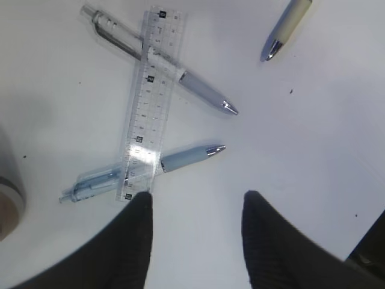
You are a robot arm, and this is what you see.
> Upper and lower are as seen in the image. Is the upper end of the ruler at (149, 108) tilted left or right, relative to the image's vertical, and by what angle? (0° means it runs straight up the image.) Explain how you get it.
Ends: upper (167, 8); lower (132, 202)
Result: Right by 10 deg
